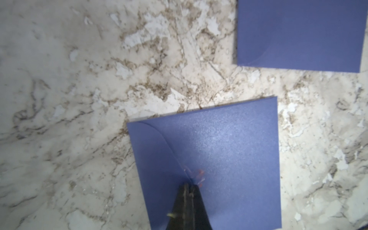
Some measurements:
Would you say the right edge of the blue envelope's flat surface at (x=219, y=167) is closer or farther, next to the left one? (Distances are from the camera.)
farther
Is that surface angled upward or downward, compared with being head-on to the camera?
down
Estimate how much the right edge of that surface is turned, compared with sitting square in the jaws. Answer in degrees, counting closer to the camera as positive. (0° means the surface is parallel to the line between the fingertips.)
-8
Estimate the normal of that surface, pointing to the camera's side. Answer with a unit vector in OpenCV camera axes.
(0.12, 0.14, -0.98)
